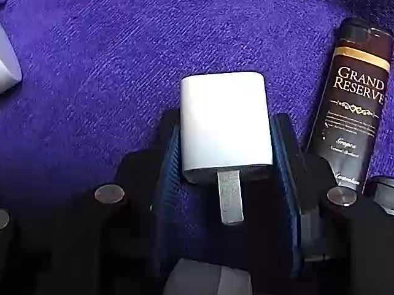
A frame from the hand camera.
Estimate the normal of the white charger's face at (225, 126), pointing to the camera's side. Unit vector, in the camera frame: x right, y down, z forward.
x=-0.05, y=-0.30, z=-0.95
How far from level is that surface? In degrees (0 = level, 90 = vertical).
3°.
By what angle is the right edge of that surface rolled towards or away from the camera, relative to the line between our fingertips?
Away by 1°.
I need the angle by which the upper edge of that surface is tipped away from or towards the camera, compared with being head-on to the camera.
Away by 21°.
